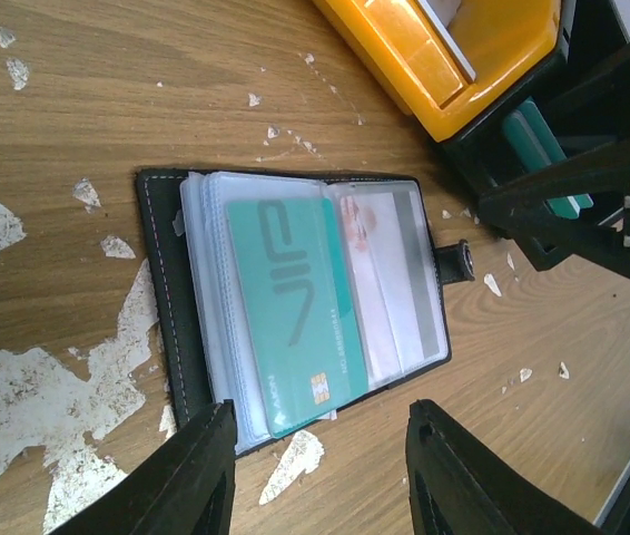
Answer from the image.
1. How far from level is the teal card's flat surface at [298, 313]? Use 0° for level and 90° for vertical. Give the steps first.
Normal (right, down, forward): (0.68, -0.18, -0.71)
Up: (0.64, -0.15, -0.76)
Result: 5 degrees.
